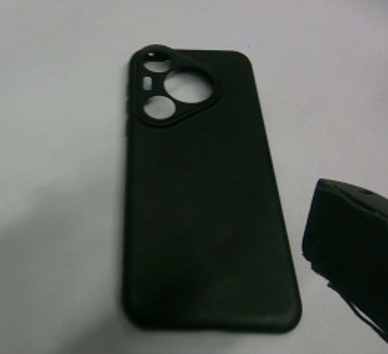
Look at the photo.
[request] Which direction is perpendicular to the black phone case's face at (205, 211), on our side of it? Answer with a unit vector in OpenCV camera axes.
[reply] (0.20, -0.46, -0.87)
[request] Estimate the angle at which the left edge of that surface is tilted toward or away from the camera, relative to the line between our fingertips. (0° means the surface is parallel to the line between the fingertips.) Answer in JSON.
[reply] {"direction": "away", "degrees": 1}
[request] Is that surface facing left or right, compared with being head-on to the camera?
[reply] right
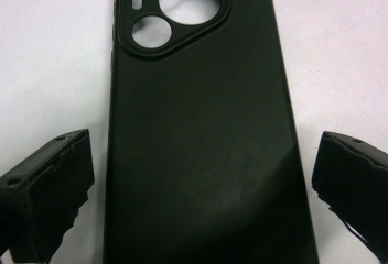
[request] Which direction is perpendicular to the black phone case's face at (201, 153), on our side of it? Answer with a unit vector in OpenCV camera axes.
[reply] (0.09, -0.25, -0.96)
